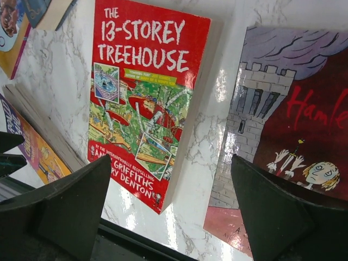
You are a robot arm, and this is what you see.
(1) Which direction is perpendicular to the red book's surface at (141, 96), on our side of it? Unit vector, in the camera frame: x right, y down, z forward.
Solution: (-0.57, 0.26, -0.78)
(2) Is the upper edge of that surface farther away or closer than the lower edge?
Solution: Closer.
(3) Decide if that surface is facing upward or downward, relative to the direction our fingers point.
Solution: Upward.
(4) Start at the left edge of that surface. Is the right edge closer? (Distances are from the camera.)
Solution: Yep.
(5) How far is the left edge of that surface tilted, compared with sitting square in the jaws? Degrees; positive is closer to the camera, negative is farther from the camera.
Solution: -35
